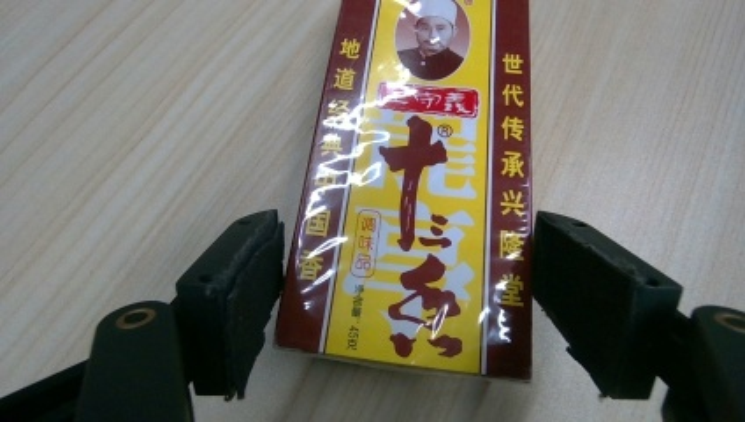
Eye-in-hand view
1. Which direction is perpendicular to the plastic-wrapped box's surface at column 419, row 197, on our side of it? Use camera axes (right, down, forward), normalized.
(-0.02, -0.32, -0.95)
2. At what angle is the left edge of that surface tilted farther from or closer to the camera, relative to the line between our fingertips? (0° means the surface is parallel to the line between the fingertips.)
Farther by 1 degree
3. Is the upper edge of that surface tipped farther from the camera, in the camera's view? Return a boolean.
True
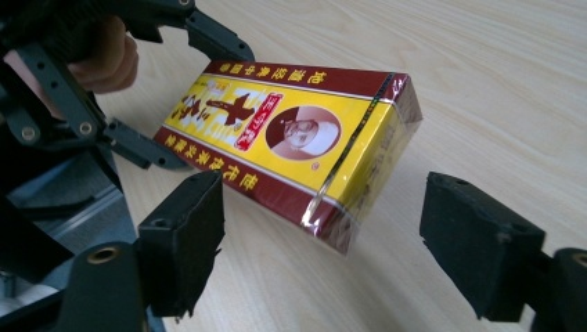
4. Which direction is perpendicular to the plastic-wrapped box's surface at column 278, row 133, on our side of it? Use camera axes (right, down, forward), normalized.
(-0.50, -0.46, -0.73)
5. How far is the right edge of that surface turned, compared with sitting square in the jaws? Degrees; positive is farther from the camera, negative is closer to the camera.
-31
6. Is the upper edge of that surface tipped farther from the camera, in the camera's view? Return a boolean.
True
